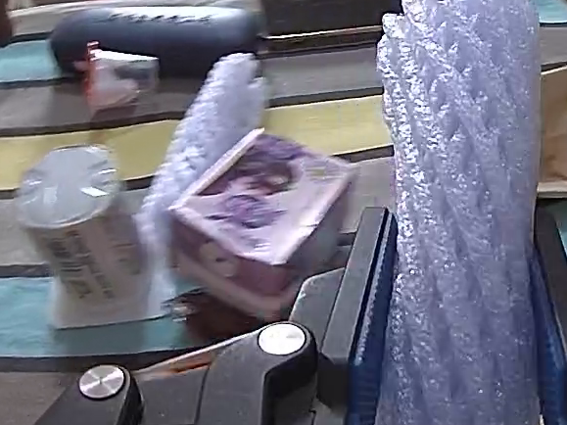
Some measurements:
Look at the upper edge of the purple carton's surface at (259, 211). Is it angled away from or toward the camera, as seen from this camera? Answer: away from the camera
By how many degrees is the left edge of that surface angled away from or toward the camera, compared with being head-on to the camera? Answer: toward the camera by 6°
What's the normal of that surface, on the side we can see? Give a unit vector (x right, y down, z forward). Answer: x=0.10, y=-0.71, z=-0.70
